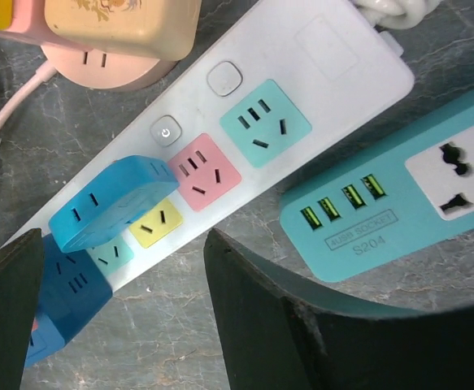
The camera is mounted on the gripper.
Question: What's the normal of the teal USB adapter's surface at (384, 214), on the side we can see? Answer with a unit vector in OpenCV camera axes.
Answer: x=-0.11, y=0.21, z=-0.97

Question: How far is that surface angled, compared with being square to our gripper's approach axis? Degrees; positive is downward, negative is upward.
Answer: -38

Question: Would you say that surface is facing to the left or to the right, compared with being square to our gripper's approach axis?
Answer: Left.

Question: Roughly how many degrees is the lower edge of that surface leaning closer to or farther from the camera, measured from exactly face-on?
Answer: 15° farther.

